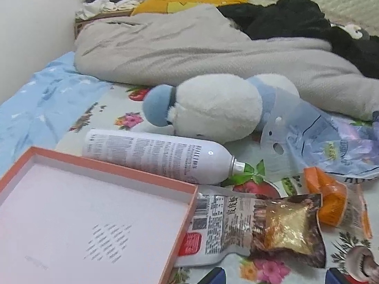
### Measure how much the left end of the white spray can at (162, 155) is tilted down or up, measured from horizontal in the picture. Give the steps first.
Ends: left (83, 142); right (242, 171)
Result: Up by 11 deg.

